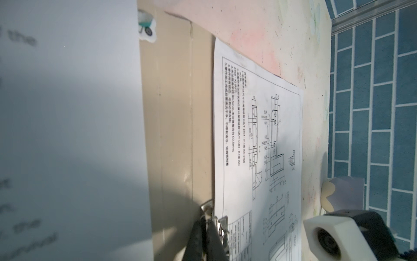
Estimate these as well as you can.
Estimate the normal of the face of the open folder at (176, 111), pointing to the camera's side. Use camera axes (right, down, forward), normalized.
x=0.68, y=-0.04, z=-0.73
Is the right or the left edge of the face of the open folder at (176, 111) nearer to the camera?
Left
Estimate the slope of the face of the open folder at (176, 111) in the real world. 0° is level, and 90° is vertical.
2°
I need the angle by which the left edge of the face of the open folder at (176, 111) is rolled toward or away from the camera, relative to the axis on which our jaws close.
40° toward
